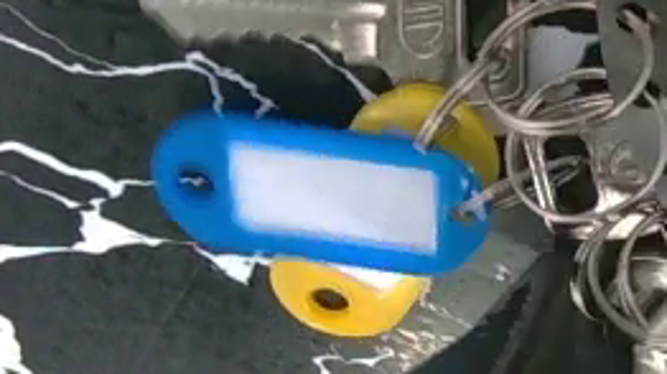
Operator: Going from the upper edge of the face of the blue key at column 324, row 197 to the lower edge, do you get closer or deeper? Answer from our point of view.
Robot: deeper
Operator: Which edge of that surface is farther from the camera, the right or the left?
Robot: left
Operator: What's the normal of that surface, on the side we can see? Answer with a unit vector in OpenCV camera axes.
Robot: (-0.32, 0.49, -0.81)
